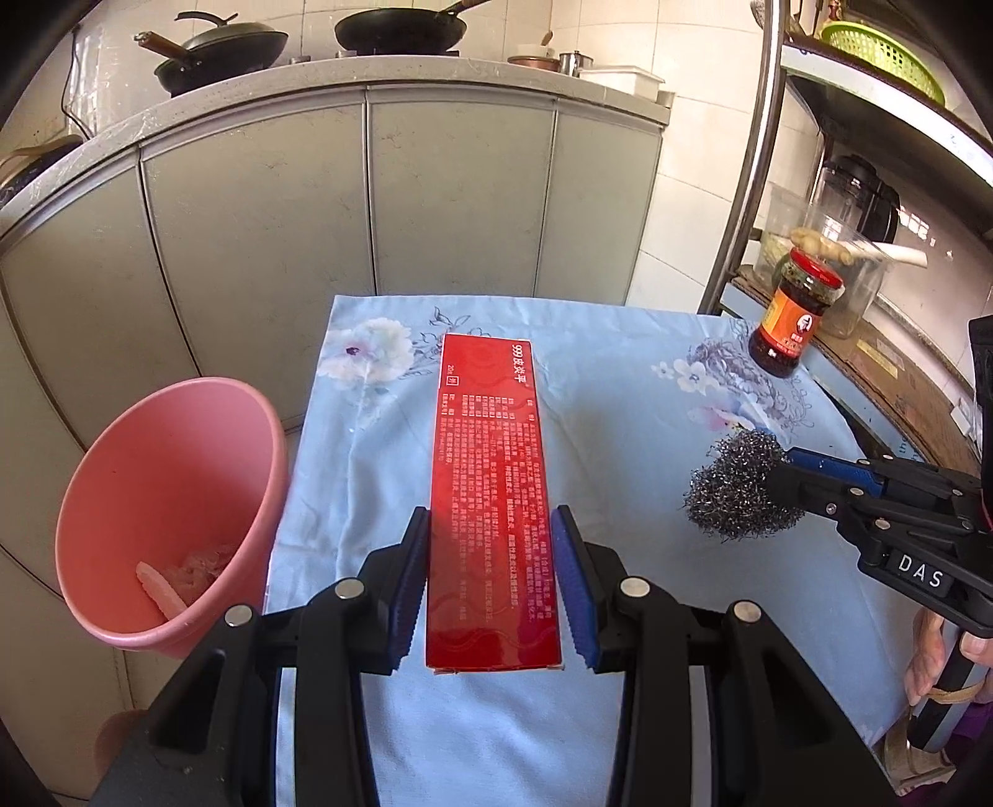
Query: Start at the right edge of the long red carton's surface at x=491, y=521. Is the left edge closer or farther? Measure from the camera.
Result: Closer.
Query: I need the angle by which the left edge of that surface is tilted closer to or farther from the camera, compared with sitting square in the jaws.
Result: 8° closer.
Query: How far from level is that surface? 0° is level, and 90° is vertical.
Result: 8°.
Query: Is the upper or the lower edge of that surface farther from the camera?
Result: Upper.
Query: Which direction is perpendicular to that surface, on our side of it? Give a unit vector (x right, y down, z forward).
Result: x=0.15, y=-0.62, z=-0.77
